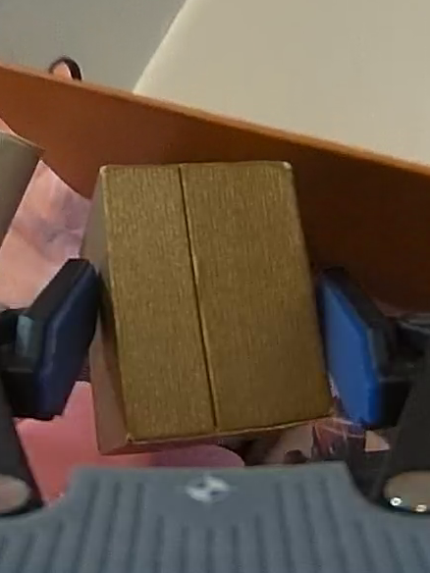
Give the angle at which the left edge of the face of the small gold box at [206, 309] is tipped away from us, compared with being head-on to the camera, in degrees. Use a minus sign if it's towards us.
-7
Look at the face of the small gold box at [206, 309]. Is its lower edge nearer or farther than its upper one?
Nearer
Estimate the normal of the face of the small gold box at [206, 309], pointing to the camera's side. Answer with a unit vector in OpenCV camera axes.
[0.13, -0.29, -0.95]
